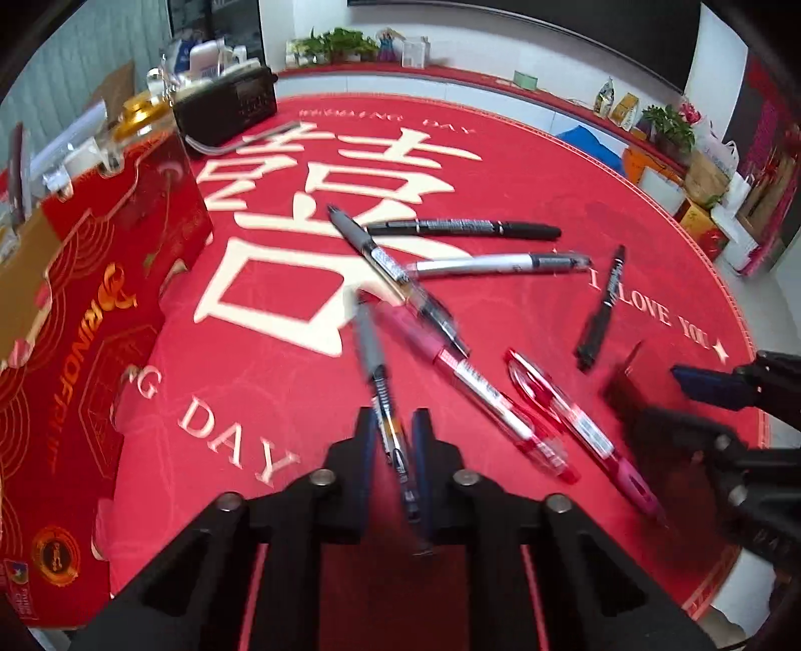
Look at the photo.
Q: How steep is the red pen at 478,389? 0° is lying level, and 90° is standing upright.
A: 1 degree
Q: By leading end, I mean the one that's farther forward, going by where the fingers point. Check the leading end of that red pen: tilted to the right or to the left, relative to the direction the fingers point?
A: Left
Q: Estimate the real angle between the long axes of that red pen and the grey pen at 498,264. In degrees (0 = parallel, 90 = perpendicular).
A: 54 degrees
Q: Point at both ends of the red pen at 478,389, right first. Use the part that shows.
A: 576,481 and 377,299
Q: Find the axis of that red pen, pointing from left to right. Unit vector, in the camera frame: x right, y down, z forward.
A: (0.69, 0.62, -0.36)
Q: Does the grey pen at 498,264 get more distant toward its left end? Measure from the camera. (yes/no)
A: No
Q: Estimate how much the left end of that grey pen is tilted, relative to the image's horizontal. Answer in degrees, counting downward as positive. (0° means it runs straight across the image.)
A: 3
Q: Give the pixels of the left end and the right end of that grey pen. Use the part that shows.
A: 405,271 and 591,262
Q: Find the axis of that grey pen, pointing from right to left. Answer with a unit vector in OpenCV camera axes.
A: (-0.99, 0.11, -0.08)
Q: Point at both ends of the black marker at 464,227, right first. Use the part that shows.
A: 561,235 and 366,228
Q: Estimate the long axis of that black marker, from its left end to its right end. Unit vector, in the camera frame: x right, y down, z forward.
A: (1.00, -0.04, 0.07)
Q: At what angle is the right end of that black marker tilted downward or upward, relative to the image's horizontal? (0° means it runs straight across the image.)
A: 2 degrees down
